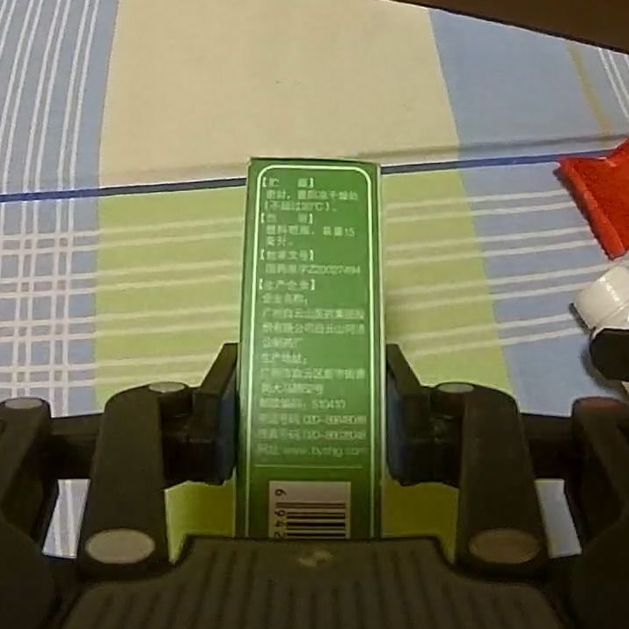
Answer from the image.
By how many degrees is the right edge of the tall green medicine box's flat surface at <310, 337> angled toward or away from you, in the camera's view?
2 deg away
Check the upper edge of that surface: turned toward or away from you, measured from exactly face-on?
away
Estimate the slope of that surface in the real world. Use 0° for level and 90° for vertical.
5 deg
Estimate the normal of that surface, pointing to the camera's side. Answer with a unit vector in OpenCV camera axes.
(0.05, -0.20, -0.98)
